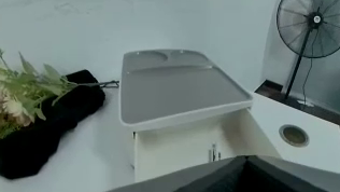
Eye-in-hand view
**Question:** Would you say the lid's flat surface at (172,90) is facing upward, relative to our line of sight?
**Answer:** yes

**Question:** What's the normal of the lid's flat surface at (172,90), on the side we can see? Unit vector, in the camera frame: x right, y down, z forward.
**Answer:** x=-0.01, y=-0.84, z=-0.54

